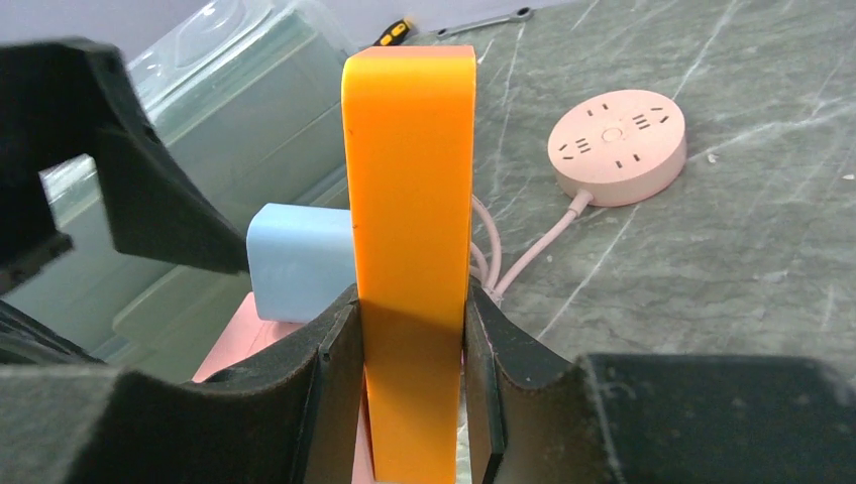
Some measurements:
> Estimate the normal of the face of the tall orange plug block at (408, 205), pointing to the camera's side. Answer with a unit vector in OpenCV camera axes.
x=-0.05, y=0.51, z=-0.86
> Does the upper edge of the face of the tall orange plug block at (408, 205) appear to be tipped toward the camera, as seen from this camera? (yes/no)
Yes
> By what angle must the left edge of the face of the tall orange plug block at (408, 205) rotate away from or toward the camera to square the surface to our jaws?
Turn it 2 degrees toward the camera
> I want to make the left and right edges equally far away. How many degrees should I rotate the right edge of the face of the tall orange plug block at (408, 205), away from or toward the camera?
Turn it 6 degrees away from the camera
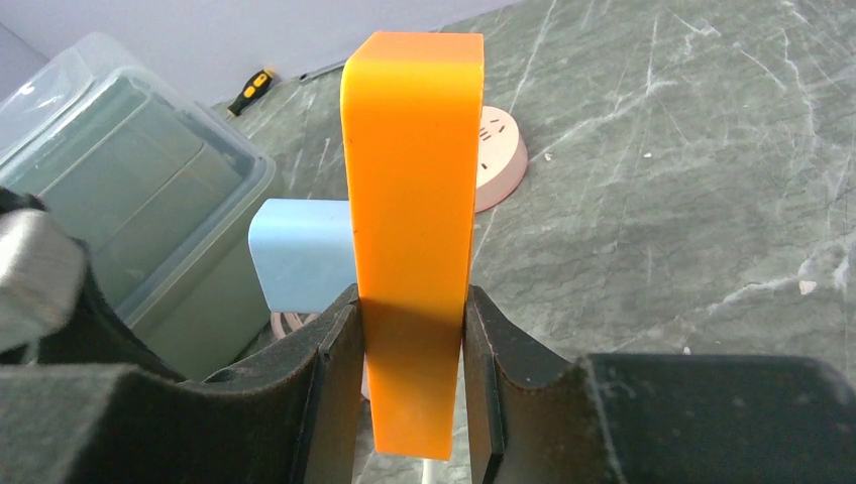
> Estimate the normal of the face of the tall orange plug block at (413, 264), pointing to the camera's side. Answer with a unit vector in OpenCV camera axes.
x=-0.09, y=0.59, z=-0.80
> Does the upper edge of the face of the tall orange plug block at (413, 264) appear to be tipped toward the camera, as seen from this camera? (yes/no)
Yes
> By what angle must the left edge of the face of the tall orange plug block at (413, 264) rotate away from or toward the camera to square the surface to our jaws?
Turn it 4 degrees toward the camera
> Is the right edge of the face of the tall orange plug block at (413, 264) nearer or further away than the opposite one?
Nearer
